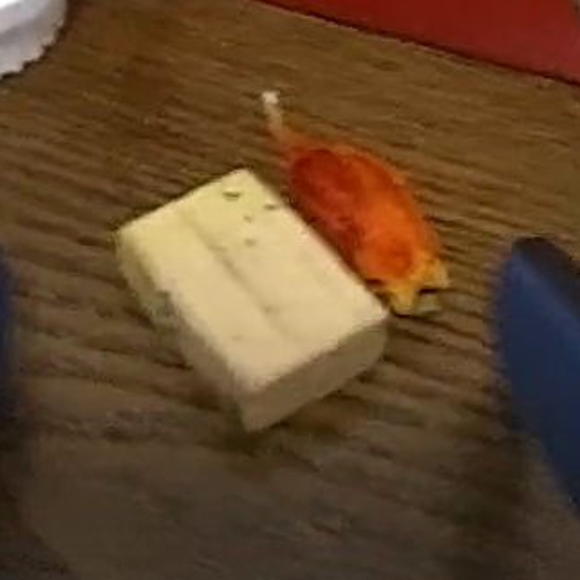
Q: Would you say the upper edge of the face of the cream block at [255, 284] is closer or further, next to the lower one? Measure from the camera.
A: further
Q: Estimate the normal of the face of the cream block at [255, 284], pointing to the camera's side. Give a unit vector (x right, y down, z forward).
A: [0.04, -0.59, -0.81]
